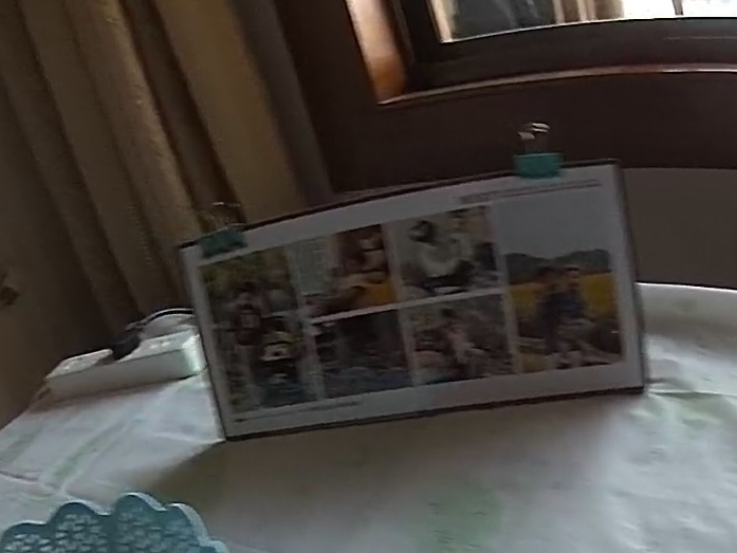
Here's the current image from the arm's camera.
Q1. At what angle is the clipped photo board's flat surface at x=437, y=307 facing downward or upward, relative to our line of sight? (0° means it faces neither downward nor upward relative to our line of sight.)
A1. 6 deg downward

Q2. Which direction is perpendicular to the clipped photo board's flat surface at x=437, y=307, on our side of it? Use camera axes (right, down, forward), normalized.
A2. x=-0.23, y=0.05, z=-0.97

